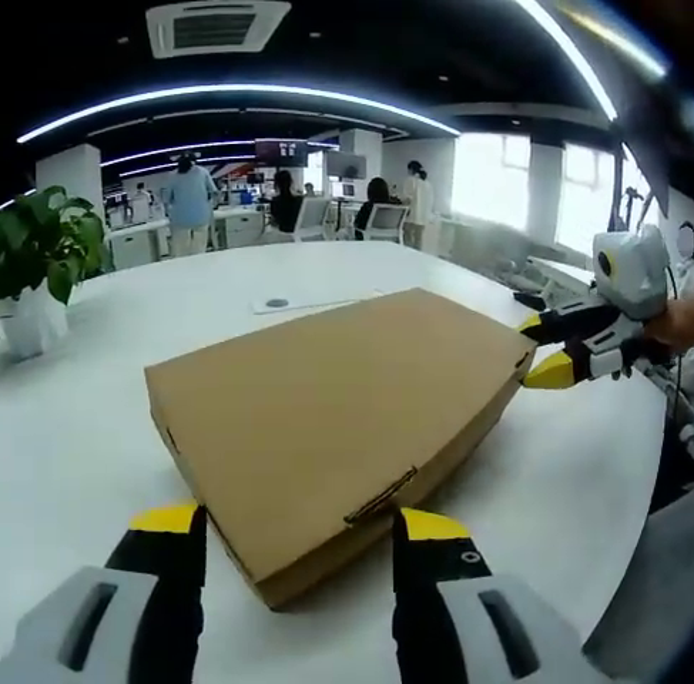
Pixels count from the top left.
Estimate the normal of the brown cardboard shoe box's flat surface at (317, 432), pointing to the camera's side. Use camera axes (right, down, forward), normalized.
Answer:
x=0.10, y=-0.87, z=-0.48
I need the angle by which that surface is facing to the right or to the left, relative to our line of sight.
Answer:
To the right by 4 degrees.
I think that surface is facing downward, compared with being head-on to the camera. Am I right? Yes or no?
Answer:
No.
